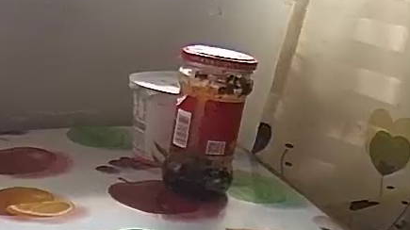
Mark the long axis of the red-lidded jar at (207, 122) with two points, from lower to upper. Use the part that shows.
(193, 197) and (221, 47)
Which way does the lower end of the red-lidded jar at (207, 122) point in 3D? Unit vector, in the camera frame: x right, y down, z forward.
(-0.17, 0.96, 0.23)
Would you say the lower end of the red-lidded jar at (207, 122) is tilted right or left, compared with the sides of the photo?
Left.
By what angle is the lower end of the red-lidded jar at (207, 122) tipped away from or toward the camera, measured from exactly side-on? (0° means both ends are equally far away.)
Away by 14°.
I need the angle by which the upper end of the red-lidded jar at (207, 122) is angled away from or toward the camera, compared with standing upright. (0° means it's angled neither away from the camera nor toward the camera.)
Away by 1°.
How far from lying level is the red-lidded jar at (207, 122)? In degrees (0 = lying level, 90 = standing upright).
89°.
